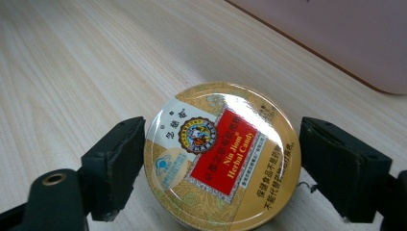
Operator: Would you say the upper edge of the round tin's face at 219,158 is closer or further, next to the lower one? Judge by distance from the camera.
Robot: further
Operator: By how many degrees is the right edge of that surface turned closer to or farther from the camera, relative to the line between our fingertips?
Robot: closer by 4°
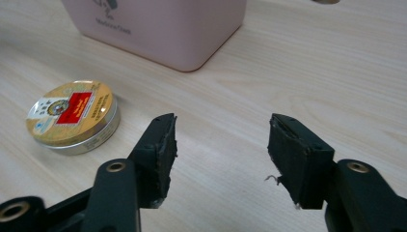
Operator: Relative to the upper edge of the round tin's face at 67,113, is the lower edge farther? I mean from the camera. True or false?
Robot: false
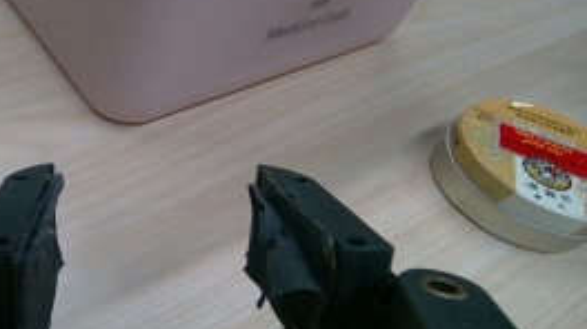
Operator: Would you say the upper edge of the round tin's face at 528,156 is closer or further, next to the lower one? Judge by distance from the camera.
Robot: further
